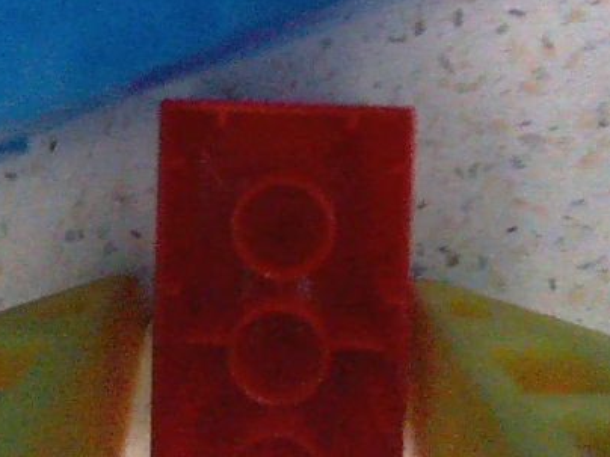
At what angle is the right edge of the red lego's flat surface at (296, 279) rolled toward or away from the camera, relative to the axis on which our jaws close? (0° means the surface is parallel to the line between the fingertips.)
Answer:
0 degrees.
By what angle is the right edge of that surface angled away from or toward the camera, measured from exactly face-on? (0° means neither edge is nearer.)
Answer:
Away by 2 degrees.
